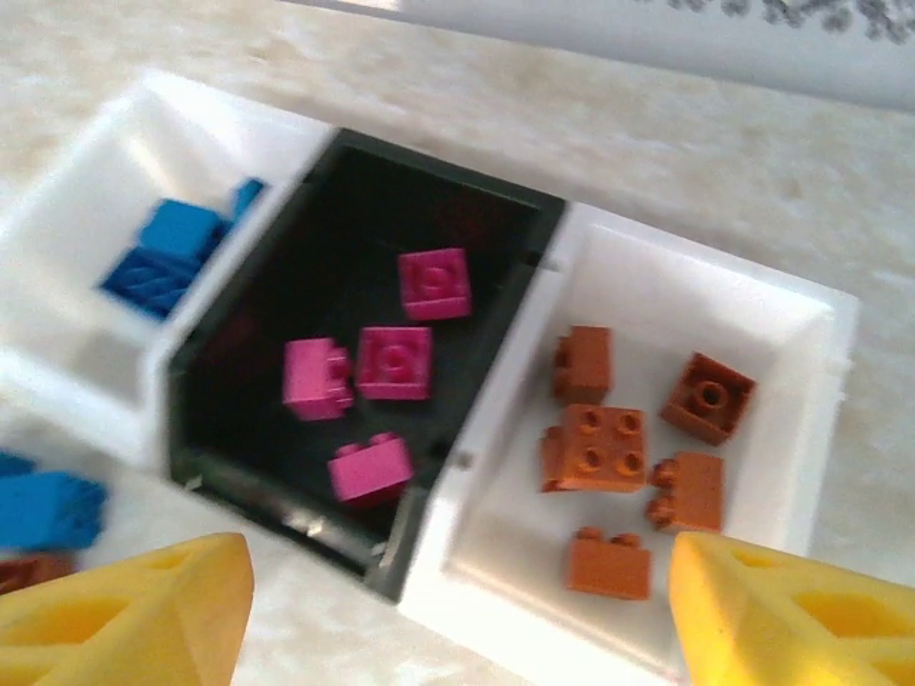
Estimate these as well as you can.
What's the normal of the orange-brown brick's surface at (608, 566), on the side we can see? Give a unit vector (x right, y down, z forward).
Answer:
[-0.08, -0.40, -0.91]
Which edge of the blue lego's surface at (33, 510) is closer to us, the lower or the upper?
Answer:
Lower.
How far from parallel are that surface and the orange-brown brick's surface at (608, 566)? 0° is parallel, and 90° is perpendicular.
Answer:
2°.
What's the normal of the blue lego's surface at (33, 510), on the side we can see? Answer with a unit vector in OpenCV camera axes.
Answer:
[-0.05, -0.42, -0.90]
